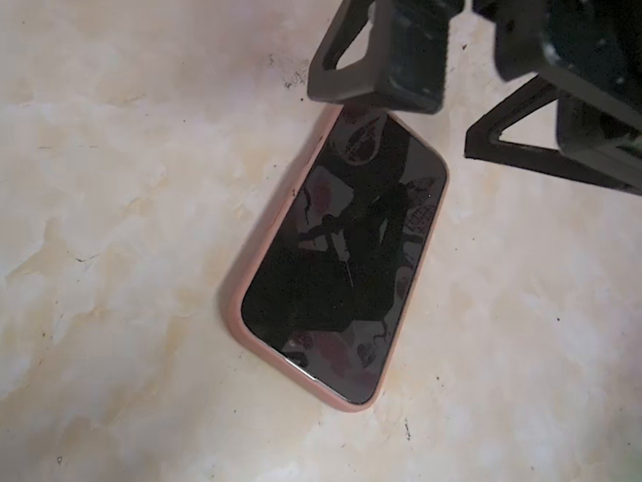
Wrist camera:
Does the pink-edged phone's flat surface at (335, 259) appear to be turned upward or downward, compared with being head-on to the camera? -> upward
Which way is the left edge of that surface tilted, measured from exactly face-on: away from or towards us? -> towards us
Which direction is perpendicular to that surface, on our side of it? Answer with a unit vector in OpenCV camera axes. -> (0.48, -0.37, -0.79)
